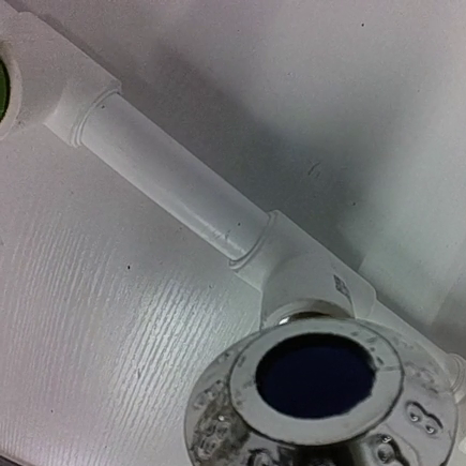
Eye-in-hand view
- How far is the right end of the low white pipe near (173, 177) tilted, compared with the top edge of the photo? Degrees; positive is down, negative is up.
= 39
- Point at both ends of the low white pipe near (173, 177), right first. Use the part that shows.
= (256, 242) and (91, 110)
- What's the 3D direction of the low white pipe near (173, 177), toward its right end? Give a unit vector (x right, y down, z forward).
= [0.78, 0.59, 0.18]
